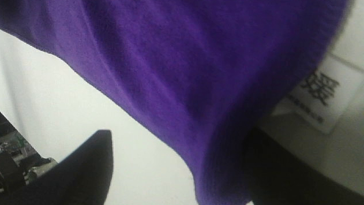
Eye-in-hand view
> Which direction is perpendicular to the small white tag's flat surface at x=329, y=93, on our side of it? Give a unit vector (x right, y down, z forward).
(-0.67, 0.48, -0.57)
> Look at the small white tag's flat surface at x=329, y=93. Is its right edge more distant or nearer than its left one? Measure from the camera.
nearer
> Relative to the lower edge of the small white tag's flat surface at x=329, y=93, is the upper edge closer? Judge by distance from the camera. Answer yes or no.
yes
